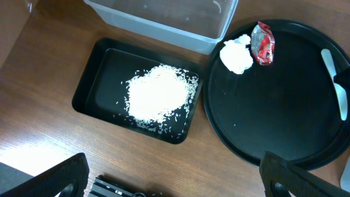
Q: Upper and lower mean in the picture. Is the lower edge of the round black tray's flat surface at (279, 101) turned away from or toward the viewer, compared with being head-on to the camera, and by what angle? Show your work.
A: Normal (right, down, forward): x=-0.03, y=-0.16, z=-0.99
Result: toward by 10 degrees
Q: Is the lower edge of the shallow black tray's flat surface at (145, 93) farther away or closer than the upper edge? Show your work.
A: Normal (right, down, forward): x=-0.03, y=-0.16, z=-0.99
Result: closer
